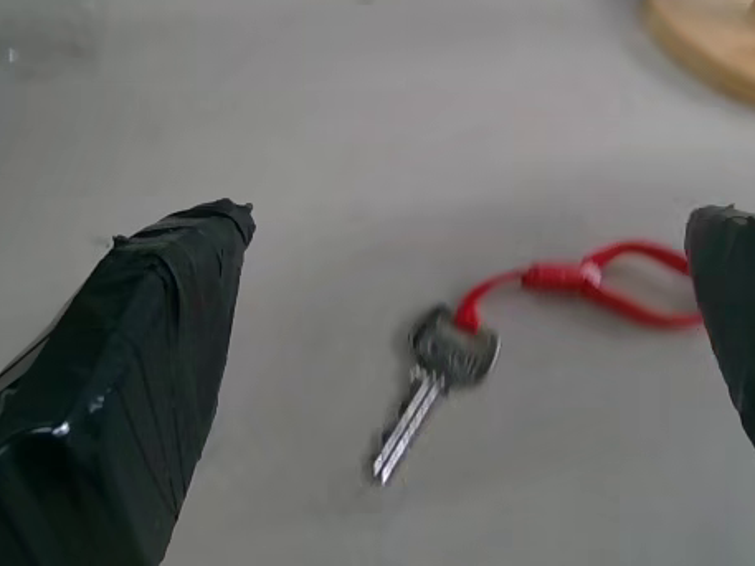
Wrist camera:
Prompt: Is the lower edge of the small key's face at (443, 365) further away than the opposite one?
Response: no

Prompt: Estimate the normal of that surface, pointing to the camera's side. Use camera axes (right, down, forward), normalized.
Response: x=0.00, y=-0.49, z=-0.87

